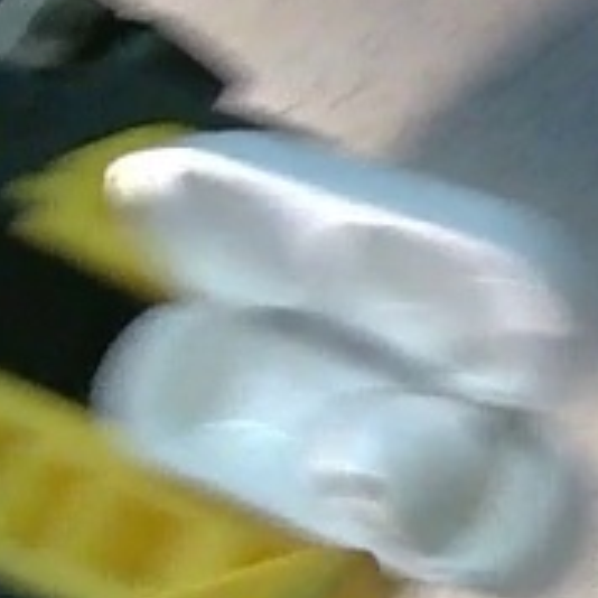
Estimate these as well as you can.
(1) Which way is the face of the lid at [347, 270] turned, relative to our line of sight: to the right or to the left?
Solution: To the left
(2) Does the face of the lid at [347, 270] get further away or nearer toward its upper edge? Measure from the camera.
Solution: Nearer
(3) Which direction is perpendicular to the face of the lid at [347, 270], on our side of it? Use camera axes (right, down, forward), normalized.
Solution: (-0.62, 0.55, -0.56)
